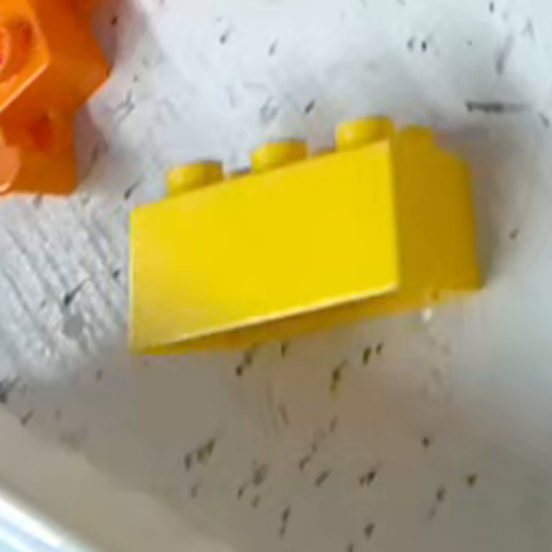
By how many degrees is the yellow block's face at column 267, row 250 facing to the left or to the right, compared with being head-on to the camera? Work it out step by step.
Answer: Normal (right, down, forward): x=-0.50, y=-0.03, z=-0.87
Result: 30° to the left
